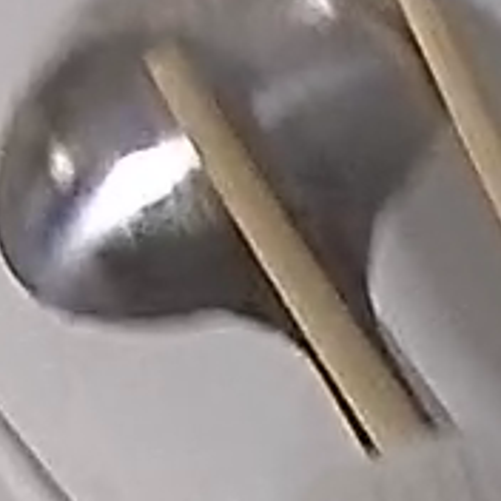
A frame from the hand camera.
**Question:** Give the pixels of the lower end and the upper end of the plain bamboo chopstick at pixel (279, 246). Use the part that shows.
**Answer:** (405, 448) and (160, 41)

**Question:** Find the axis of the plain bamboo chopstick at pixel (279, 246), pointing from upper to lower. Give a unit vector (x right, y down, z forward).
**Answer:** (0.54, 0.83, -0.13)

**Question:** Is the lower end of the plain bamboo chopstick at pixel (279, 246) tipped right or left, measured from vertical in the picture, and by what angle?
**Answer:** Right by 31°.

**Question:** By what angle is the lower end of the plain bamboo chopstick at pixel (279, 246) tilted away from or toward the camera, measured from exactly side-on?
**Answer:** Toward the camera by 7°.

